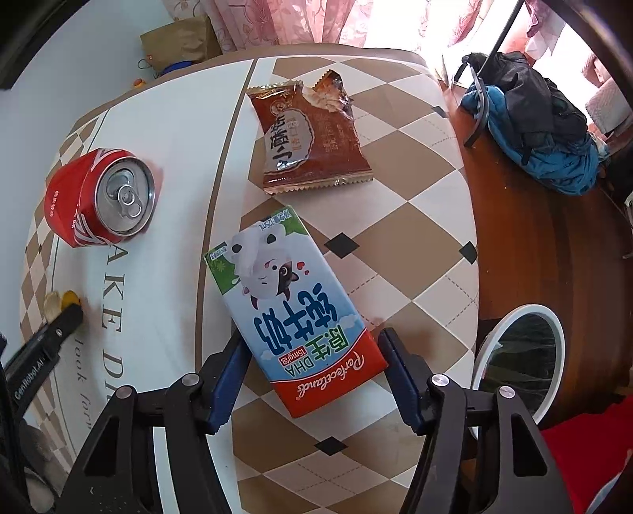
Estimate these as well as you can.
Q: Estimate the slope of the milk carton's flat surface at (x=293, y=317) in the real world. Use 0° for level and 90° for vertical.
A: 1 degree
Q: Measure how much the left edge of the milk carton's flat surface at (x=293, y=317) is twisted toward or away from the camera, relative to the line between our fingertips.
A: 4 degrees away from the camera
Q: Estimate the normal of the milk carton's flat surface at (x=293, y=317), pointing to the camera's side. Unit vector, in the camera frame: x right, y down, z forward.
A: [-0.06, -0.20, -0.98]
